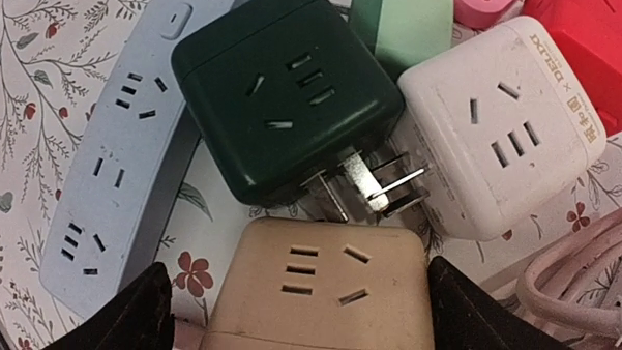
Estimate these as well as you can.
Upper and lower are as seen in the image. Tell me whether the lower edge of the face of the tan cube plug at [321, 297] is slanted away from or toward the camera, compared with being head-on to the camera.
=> toward
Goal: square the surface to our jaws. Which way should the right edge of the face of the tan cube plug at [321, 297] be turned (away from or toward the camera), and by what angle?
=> turn it 1 degree away from the camera
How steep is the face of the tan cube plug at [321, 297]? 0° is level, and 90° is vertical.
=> 42 degrees
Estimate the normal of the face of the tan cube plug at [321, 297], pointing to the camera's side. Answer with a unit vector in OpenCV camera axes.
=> [-0.01, -0.76, -0.64]
